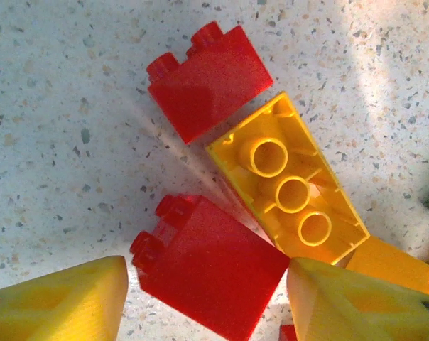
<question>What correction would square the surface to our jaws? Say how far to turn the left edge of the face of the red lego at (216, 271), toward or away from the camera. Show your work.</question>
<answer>Normal (right, down, forward): x=0.28, y=0.00, z=-0.96
Line between the fingertips: x=1.00, y=0.00, z=0.02
Result: Turn it away from the camera by 15°</answer>
